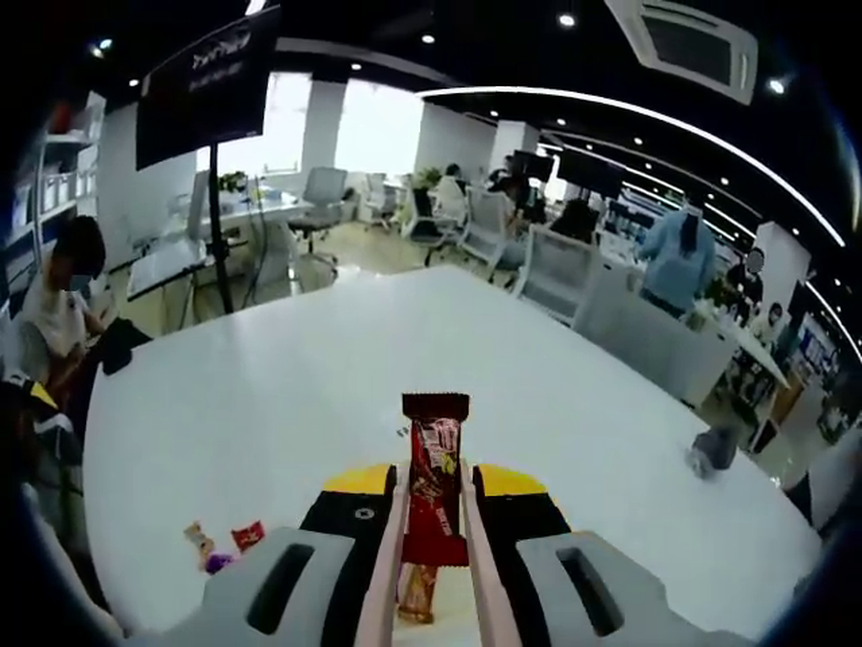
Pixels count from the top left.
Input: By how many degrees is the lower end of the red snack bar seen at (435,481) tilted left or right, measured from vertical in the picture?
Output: Left by 2°.
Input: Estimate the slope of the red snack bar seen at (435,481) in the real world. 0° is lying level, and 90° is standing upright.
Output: 22°.
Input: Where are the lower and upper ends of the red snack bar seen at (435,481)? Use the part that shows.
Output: (433,566) and (438,394)
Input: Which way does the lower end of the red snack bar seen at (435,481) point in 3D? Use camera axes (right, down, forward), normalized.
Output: (-0.04, 0.80, -0.60)
